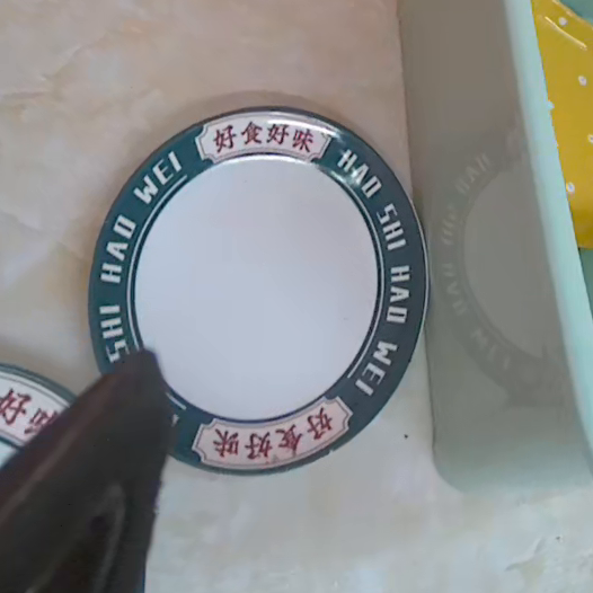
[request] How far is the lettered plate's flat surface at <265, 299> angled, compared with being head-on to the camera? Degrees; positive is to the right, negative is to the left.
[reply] 14
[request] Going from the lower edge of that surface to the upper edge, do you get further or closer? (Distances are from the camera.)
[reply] further
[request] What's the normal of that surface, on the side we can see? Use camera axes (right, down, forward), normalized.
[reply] [0.27, -0.24, -0.93]
